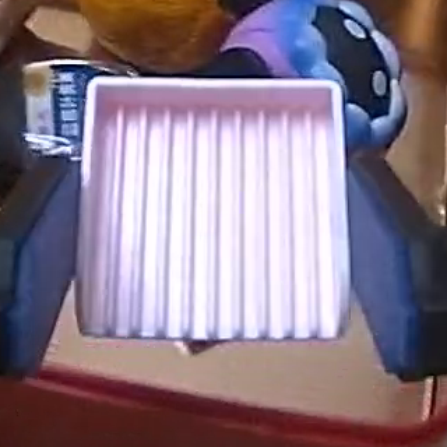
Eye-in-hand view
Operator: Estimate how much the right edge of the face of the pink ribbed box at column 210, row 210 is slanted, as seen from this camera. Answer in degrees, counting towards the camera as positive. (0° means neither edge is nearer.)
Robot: 0
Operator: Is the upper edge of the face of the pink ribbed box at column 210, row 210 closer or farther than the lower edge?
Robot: Farther.
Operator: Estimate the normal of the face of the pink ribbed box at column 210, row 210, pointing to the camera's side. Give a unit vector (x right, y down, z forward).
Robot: [0.01, -0.25, -0.97]
